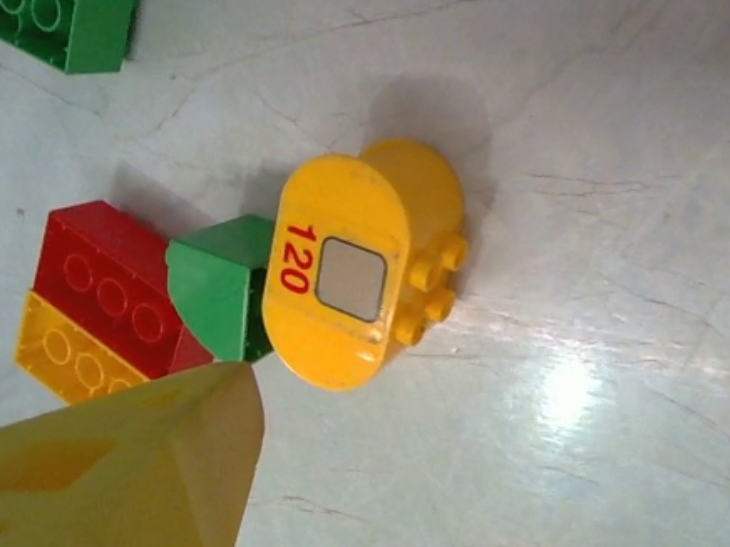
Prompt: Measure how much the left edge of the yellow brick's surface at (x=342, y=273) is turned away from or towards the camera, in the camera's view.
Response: 35° away from the camera

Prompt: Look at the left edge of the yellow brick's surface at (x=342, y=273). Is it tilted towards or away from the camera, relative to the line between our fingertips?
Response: Away from the camera

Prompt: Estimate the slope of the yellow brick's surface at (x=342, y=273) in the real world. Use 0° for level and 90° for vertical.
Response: 1°

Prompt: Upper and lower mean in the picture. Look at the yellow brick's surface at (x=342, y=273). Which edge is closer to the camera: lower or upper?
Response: The upper edge

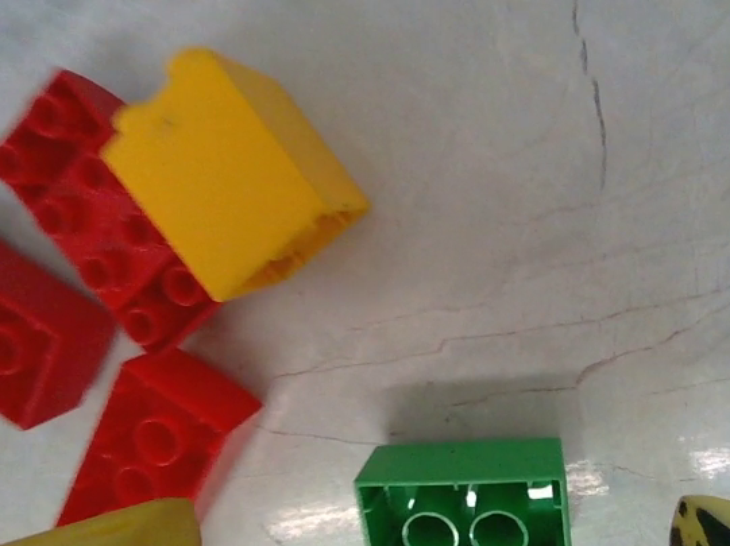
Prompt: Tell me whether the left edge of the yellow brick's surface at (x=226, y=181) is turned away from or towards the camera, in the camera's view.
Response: Away from the camera

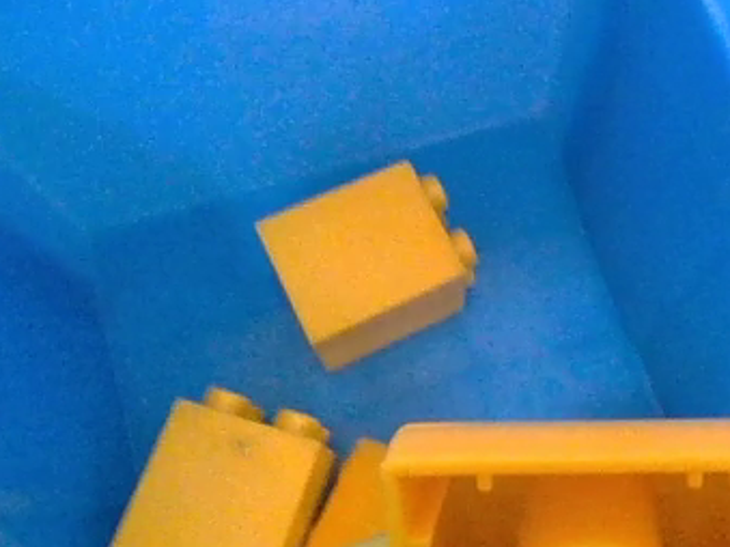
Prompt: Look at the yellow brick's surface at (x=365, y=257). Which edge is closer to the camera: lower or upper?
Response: The lower edge

